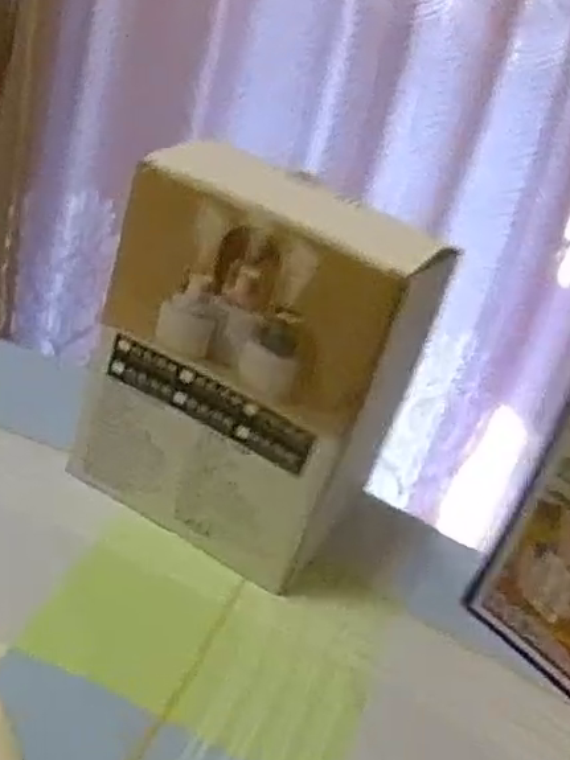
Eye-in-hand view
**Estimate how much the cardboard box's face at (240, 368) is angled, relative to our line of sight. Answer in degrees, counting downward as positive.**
14

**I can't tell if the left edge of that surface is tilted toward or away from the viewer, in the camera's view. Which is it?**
Away.

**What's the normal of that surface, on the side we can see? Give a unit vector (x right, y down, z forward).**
(-0.35, 0.22, -0.91)

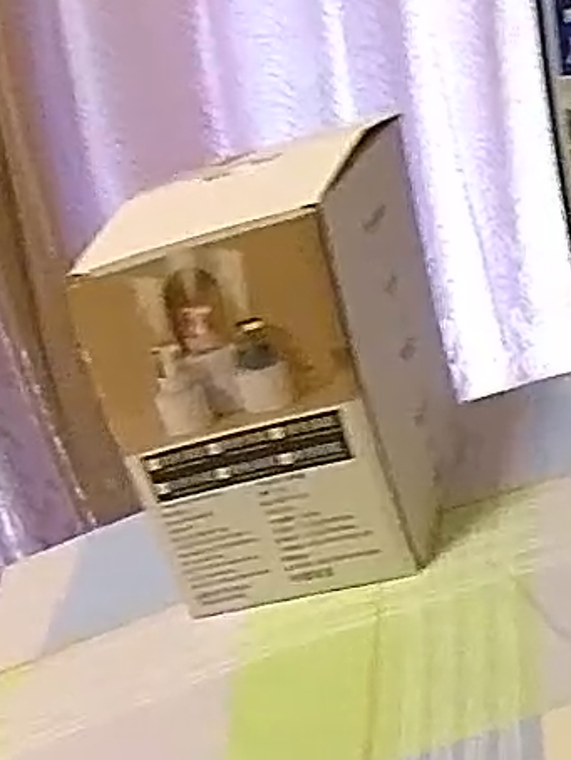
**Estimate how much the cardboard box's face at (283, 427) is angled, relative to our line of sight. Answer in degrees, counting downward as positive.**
30

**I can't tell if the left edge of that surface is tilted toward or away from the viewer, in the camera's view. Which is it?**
Away.

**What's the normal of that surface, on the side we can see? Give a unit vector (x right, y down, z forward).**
(-0.30, 0.45, -0.84)

